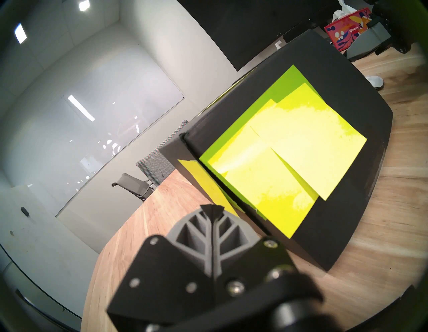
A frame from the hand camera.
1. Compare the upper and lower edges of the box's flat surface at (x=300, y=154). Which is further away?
The upper edge.
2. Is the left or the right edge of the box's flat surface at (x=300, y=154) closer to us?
The left edge.
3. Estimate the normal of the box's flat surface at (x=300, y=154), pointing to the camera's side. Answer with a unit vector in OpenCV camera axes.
[0.10, -0.16, -0.98]
